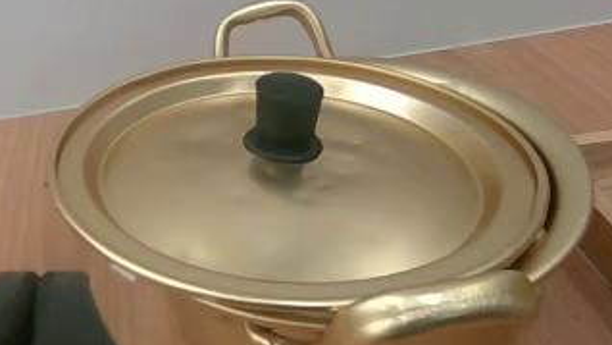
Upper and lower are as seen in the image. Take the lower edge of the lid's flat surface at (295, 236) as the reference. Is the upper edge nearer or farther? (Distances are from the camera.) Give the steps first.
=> Normal (right, down, forward): x=-0.01, y=-0.85, z=-0.53
Result: Farther.
